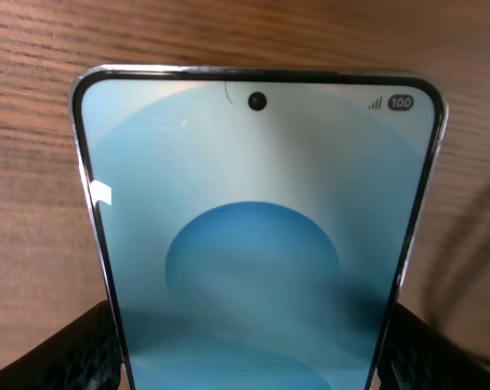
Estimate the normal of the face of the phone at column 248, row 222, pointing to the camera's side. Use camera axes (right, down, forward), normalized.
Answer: (0.00, 0.41, -0.91)
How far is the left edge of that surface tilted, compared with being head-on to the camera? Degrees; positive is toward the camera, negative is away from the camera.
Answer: 1
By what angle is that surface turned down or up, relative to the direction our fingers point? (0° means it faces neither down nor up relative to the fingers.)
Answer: Up by 2°
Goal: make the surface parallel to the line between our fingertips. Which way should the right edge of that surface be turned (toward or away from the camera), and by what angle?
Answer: Turn it toward the camera by 1°
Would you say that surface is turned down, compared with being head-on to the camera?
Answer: Yes
